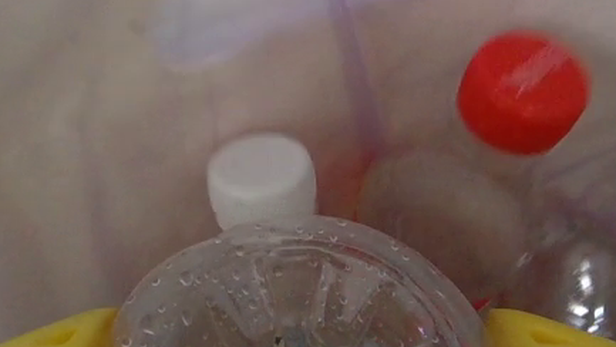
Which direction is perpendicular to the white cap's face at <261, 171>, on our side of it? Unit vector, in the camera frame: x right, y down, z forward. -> x=0.07, y=-0.53, z=-0.85
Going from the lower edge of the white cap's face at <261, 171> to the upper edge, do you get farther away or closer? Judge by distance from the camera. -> farther away
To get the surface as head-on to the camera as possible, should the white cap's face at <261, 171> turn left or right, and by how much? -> 0 deg
